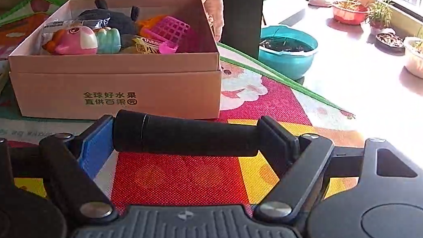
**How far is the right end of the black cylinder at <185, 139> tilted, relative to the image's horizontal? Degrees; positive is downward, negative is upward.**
4

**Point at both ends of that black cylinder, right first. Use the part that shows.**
<258, 142> and <112, 132>

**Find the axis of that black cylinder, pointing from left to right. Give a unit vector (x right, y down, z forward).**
(1.00, 0.05, 0.07)

